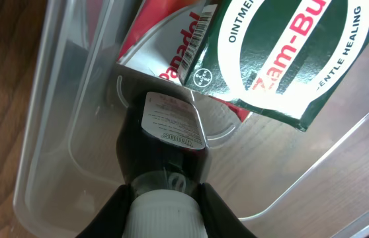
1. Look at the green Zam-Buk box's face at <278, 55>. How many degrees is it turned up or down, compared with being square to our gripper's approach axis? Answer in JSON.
{"direction": "down", "degrees": 1}
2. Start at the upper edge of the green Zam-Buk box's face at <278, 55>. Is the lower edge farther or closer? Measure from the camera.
Farther.
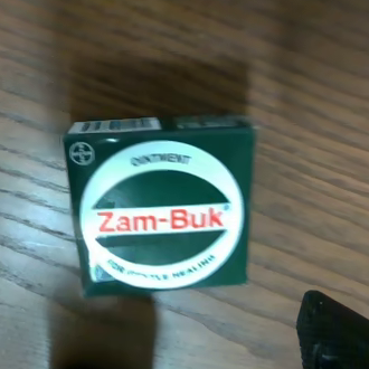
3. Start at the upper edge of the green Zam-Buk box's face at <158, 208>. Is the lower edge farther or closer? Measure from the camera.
Farther.
